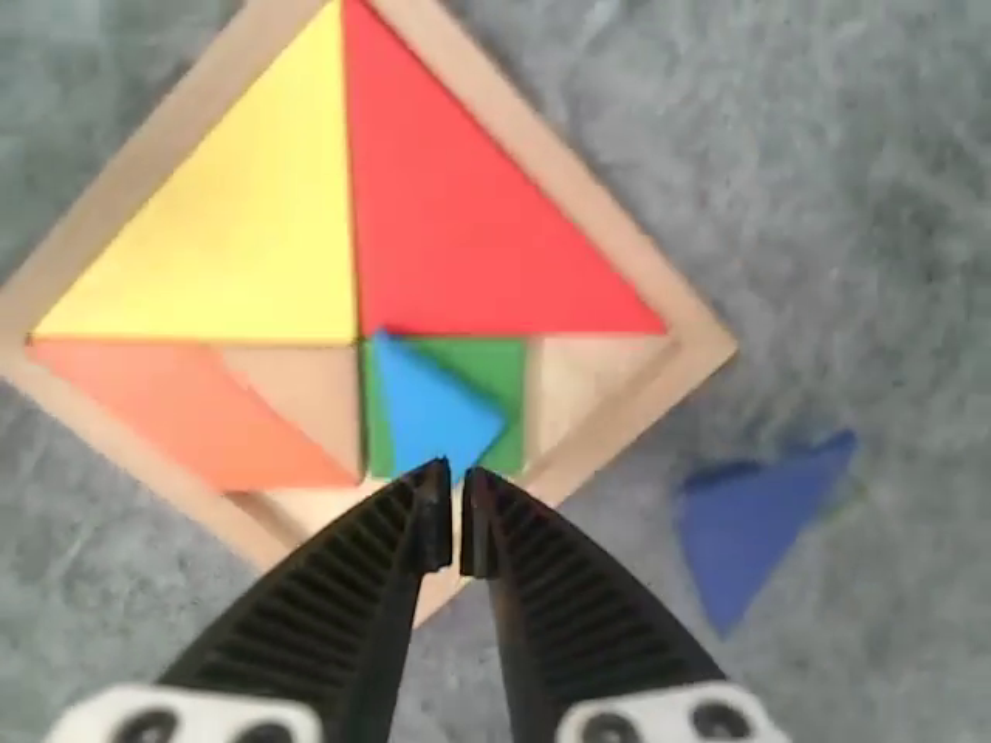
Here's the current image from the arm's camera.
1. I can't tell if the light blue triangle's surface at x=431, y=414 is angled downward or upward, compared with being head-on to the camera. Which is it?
downward
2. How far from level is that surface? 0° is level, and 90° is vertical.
5 deg
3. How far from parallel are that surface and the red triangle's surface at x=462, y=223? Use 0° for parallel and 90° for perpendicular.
5 deg
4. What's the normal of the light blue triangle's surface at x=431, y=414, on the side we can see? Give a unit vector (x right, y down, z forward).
(-0.03, 0.35, -0.94)
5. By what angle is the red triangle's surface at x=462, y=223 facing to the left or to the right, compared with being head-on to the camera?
0 deg
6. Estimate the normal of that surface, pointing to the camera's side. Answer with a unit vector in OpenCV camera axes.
(0.04, 0.29, -0.95)
